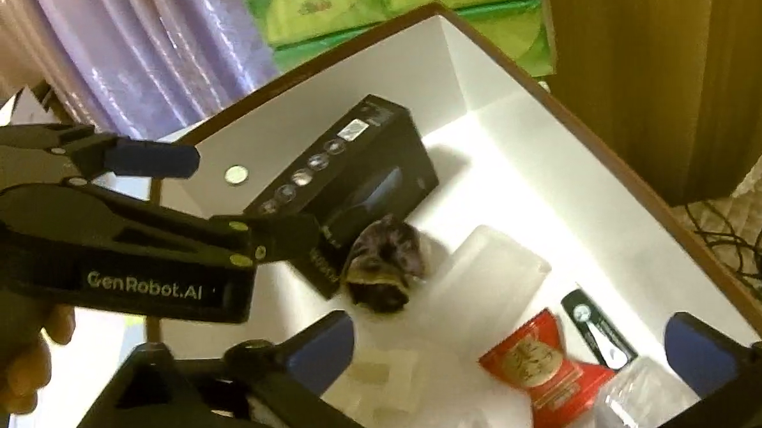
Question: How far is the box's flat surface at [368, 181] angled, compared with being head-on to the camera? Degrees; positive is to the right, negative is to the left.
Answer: 37

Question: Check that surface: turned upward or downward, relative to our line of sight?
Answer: down

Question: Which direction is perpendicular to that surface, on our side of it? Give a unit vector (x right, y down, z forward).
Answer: (0.60, 0.36, -0.72)

